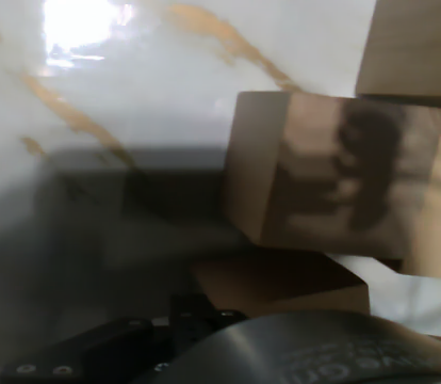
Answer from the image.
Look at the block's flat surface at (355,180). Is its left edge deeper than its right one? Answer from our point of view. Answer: No
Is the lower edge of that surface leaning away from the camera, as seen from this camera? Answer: Yes
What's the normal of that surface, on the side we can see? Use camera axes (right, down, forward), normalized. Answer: [0.26, 0.20, -0.94]
